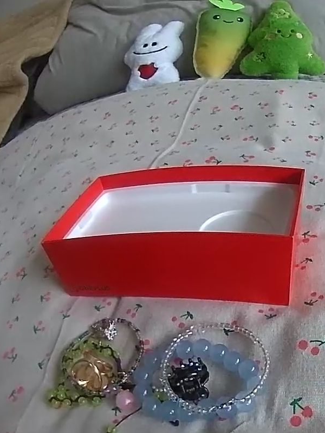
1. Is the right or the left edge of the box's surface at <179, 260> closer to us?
The right edge.
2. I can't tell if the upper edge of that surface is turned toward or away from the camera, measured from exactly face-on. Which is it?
Toward the camera.
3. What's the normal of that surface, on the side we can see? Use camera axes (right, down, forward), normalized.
[-0.35, 0.54, -0.77]
